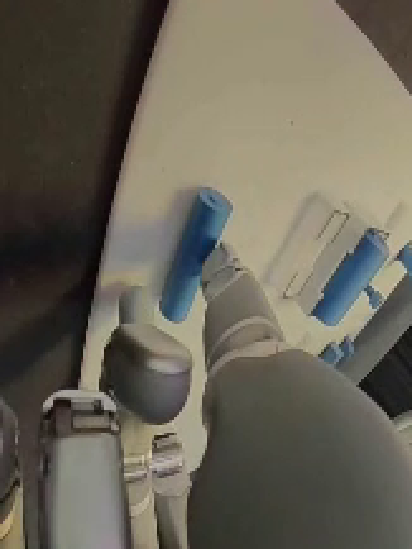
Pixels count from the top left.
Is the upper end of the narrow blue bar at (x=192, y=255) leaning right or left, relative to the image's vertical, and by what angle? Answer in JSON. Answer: {"direction": "right", "degrees": 21}
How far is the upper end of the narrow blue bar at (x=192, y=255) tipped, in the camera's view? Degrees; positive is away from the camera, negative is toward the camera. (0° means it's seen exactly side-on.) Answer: -31
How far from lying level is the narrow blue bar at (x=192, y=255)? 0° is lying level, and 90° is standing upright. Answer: 0 deg
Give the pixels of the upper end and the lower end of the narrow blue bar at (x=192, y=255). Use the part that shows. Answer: (x=217, y=192) and (x=168, y=319)
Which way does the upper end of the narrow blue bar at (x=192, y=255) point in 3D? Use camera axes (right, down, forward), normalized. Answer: (0.39, -0.75, -0.53)
